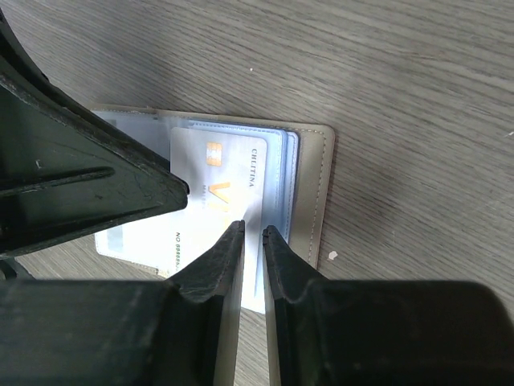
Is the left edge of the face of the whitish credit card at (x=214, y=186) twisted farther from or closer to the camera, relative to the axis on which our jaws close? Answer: farther
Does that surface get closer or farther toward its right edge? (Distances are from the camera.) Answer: closer
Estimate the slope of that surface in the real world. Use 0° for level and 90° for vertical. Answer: 3 deg
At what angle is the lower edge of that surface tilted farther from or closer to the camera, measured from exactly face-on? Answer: 13 deg farther
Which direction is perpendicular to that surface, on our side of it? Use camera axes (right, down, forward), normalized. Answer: x=-0.42, y=0.21, z=-0.88
